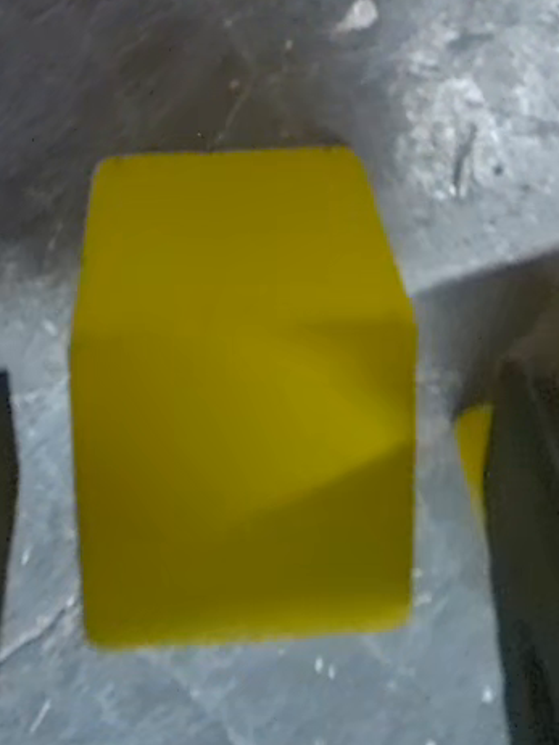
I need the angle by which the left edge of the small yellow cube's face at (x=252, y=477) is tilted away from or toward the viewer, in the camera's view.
toward by 8 degrees
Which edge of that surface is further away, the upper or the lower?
lower
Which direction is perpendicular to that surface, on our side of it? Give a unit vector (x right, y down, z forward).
x=0.14, y=0.46, z=-0.87
